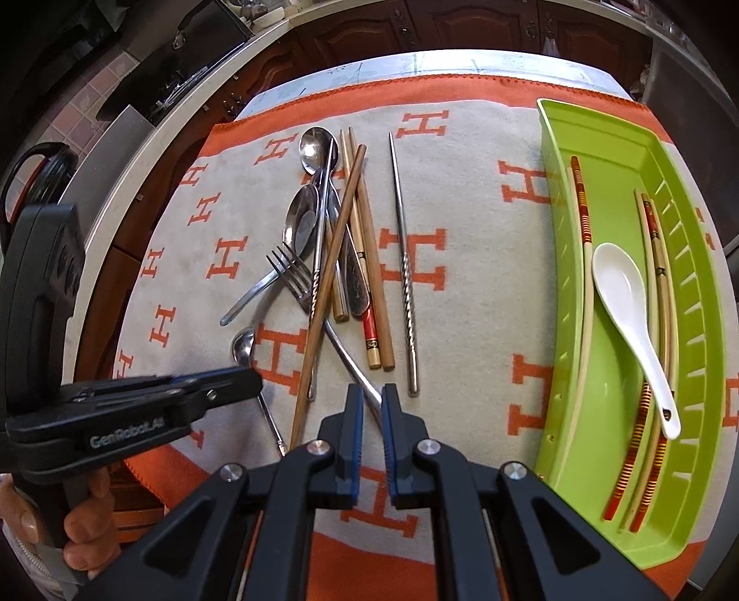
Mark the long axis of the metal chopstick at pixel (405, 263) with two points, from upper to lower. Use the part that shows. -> (390, 132) and (414, 396)
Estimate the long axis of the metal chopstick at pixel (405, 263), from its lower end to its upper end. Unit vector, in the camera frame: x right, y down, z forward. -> [-0.02, -0.92, 0.39]
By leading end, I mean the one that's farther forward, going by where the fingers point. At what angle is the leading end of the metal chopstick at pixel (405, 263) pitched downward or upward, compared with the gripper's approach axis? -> 56° up
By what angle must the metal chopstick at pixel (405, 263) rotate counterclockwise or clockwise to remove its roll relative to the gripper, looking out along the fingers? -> Turn it 2° CW
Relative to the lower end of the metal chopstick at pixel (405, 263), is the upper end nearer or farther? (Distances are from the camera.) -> Farther
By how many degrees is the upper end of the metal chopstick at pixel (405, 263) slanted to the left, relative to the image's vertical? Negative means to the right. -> 5
